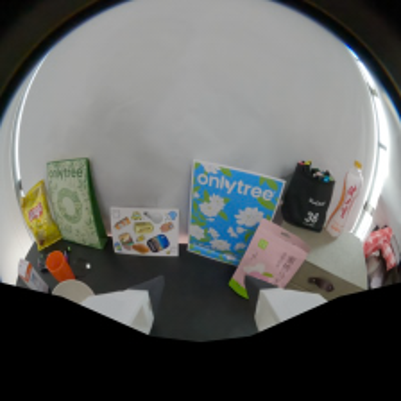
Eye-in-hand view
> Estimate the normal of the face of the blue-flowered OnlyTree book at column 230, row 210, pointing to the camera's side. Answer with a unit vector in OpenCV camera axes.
[-0.36, 0.42, -0.83]
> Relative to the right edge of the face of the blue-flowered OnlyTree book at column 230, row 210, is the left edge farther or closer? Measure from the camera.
Farther.
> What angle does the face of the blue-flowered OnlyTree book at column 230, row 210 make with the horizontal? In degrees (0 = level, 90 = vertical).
89 deg.
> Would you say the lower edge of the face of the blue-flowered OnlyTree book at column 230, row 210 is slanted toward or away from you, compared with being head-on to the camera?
Away from me.
